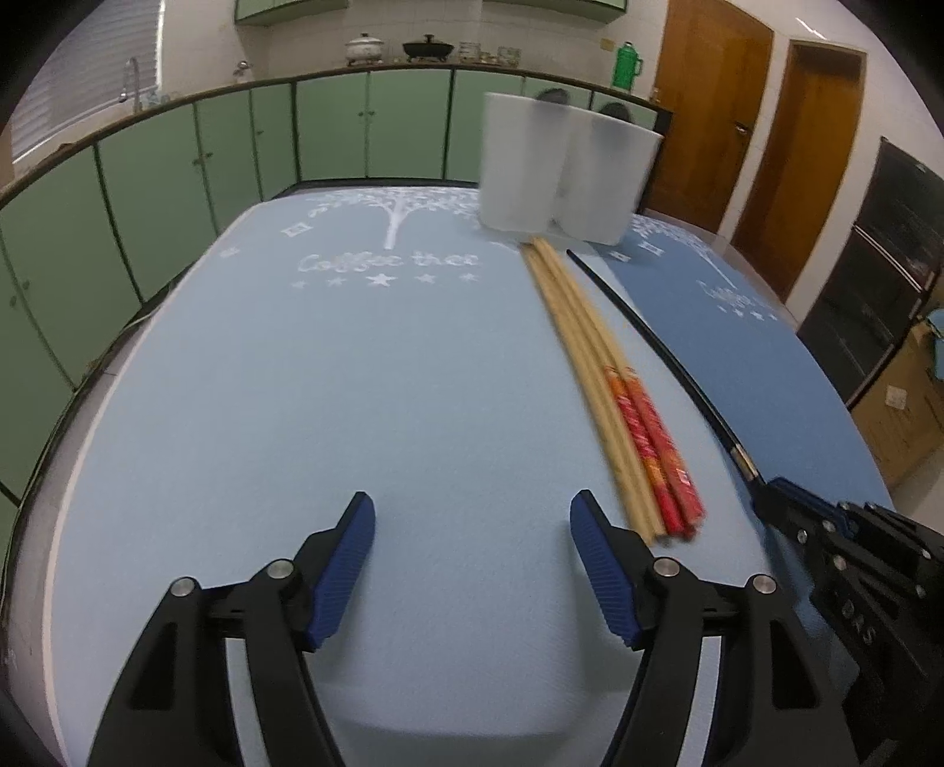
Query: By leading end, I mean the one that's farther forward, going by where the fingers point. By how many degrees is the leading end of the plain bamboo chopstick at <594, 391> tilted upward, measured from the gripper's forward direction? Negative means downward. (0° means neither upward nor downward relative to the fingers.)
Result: 36
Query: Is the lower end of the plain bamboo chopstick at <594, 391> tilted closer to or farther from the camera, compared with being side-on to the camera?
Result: Closer.
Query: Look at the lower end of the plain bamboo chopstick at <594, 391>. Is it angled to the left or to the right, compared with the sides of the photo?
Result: Right.
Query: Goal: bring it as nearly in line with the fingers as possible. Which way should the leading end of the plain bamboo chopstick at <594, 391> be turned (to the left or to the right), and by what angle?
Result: Turn it right by 7 degrees.
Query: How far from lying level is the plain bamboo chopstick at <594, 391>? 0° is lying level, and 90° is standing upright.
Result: 0 degrees.
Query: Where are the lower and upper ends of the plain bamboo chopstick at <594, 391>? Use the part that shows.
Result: <645, 544> and <527, 243>
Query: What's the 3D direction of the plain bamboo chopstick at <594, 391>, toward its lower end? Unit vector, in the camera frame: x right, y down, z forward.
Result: (0.10, 0.74, -0.66)
